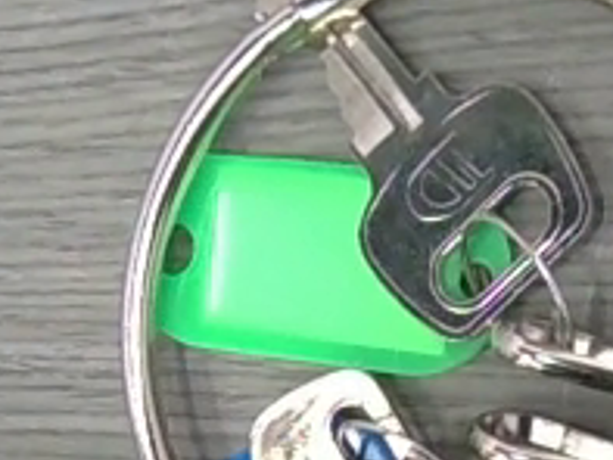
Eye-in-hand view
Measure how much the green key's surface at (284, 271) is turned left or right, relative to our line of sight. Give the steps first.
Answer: Normal (right, down, forward): x=-0.44, y=-0.06, z=-0.90
Result: 27° left
